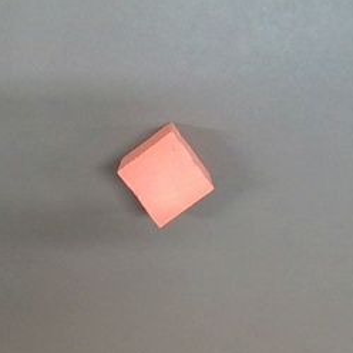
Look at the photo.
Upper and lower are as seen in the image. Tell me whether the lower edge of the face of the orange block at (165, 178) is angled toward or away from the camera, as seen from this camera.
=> away from the camera
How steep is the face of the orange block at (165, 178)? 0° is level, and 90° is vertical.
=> 3°
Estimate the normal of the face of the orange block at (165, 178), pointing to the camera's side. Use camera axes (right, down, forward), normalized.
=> (-0.06, 0.19, -0.98)
